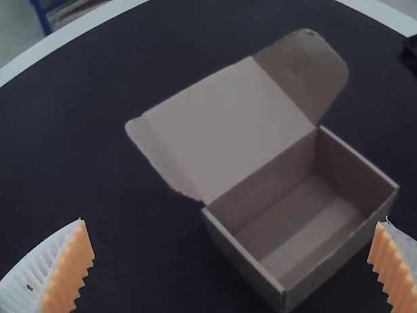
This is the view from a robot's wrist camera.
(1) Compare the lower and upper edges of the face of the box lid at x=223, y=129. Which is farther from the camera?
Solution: the upper edge
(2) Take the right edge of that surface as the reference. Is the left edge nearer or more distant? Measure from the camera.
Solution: nearer
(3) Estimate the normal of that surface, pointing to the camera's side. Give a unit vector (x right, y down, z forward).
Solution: x=0.13, y=-0.37, z=-0.92
